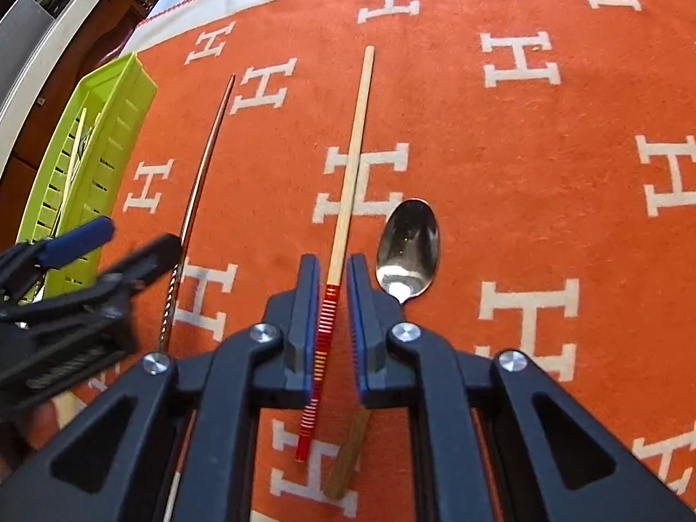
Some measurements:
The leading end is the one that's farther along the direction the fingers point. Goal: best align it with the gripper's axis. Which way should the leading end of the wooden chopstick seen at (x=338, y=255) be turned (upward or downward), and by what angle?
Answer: Turn it 51° down
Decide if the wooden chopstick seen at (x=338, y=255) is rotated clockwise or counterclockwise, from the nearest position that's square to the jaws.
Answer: CW
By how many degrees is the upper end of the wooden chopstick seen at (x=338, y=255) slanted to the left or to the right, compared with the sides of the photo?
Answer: 10° right
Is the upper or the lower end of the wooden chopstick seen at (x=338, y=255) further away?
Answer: Upper
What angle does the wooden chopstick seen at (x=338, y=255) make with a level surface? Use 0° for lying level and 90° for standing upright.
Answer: 0°
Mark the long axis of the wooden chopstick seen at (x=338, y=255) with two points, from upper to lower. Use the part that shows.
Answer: (x=370, y=46) and (x=300, y=461)
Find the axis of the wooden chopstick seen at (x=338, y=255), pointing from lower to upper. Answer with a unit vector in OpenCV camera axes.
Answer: (0.15, -0.97, 0.17)
